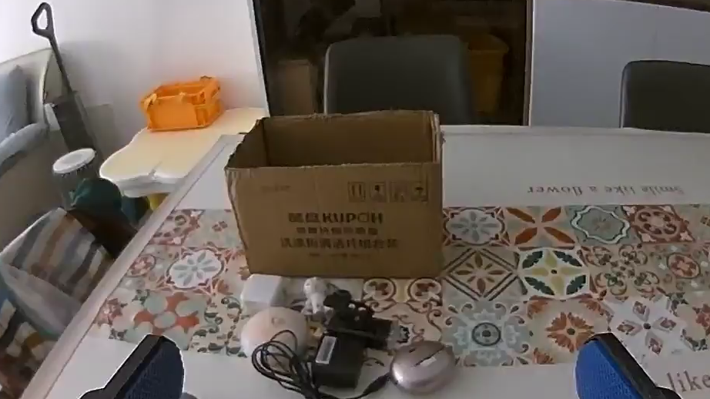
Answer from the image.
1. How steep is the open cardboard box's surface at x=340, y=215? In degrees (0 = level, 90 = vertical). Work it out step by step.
Normal (right, down, forward): x=-0.14, y=0.53, z=-0.83
Up: x=-0.09, y=-0.85, z=-0.51
Result: 89 degrees
